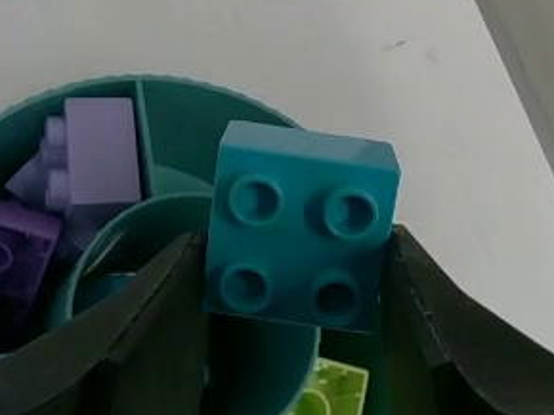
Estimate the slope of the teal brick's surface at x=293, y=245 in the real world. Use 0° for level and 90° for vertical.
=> 42°
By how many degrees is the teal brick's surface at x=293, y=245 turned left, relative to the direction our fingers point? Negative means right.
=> 0
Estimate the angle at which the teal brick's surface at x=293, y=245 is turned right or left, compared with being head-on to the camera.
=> left by 3°
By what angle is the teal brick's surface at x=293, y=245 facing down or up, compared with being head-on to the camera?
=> down by 20°
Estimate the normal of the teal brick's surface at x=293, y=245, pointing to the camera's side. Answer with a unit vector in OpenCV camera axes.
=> [-0.06, 0.30, -0.95]
